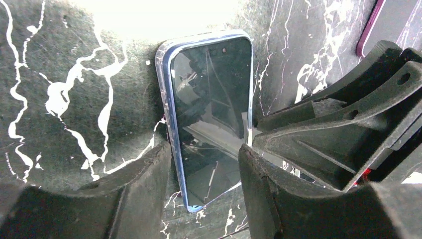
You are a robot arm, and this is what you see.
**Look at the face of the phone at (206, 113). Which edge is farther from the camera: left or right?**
right

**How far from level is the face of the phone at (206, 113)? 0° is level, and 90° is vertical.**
5°

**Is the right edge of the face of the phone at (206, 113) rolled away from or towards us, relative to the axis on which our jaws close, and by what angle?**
34° away

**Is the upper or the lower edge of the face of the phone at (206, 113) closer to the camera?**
upper

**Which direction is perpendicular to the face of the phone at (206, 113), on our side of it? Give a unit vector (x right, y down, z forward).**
[0.57, 0.37, -0.74]

